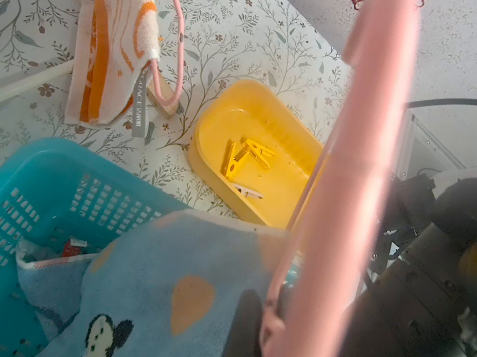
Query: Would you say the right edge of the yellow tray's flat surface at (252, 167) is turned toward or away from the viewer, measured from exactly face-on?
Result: away
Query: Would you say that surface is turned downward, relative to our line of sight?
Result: no
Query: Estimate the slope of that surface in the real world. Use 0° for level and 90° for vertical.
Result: 3°
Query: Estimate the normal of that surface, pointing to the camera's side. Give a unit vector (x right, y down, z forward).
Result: [0.43, -0.24, -0.87]
